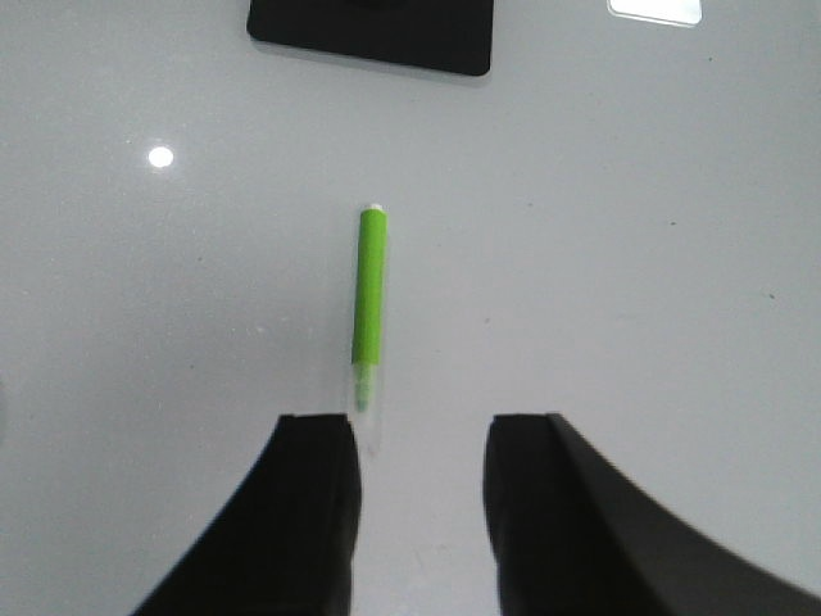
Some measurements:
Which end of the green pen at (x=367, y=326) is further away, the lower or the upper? upper
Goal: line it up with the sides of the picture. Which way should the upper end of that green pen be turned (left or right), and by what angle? turn it left by 2°
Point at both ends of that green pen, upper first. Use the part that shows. (x=372, y=204) and (x=362, y=452)
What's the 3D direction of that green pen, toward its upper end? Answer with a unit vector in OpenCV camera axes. [0.02, -0.97, 0.24]
